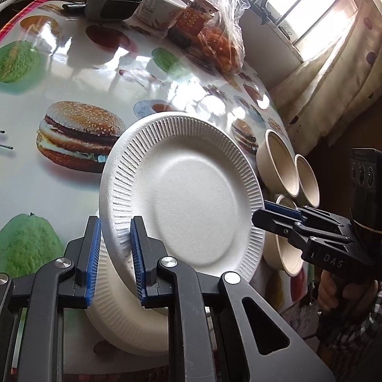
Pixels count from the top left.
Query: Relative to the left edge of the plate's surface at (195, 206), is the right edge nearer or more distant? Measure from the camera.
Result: More distant
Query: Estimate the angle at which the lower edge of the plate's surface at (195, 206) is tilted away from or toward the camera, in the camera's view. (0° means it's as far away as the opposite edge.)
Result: 13 degrees toward
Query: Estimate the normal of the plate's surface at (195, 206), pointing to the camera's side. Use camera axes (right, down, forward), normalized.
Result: x=0.63, y=-0.23, z=-0.74
